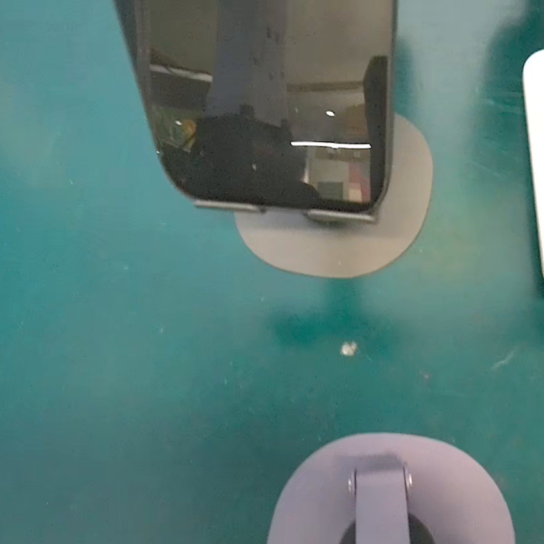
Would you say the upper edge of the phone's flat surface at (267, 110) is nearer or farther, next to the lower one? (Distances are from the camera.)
Nearer
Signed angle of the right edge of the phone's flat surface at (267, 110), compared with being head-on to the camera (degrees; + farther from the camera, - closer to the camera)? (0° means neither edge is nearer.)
-15
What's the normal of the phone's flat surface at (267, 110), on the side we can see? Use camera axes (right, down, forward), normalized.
[-0.25, 0.47, -0.85]
